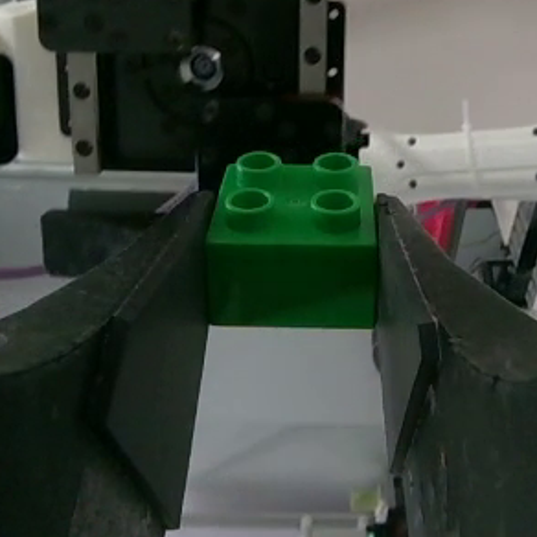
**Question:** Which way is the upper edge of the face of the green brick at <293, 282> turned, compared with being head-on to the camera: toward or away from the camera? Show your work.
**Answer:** Normal (right, down, forward): (-0.10, 0.51, -0.86)
Result: Toward

